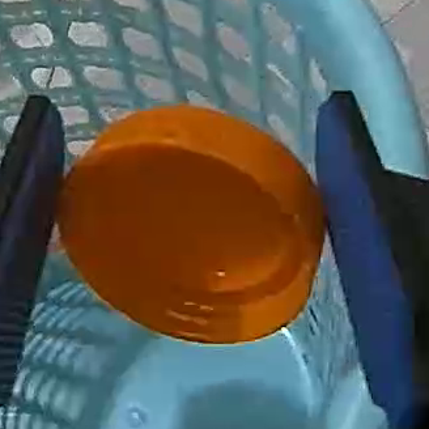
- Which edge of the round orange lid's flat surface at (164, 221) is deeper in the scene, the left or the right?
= the left edge
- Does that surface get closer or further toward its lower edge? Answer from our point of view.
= further
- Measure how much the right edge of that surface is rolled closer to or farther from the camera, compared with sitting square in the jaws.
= closer to the camera by 9°
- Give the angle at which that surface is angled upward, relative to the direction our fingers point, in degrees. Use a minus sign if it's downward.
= -1
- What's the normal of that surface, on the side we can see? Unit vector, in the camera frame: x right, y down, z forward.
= (-0.13, 0.61, -0.78)
